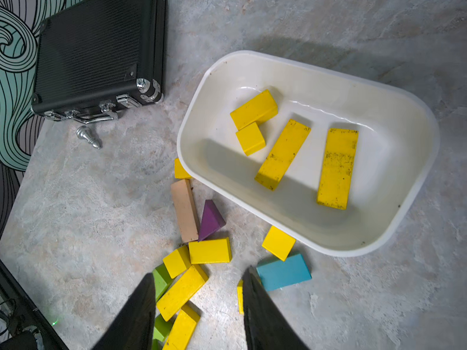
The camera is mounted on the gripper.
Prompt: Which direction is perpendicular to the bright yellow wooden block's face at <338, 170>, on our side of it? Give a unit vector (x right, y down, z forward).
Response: [-0.19, -0.09, -0.98]

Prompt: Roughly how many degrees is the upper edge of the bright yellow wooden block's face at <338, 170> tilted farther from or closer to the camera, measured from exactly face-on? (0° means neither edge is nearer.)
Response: Farther from the camera by 7°

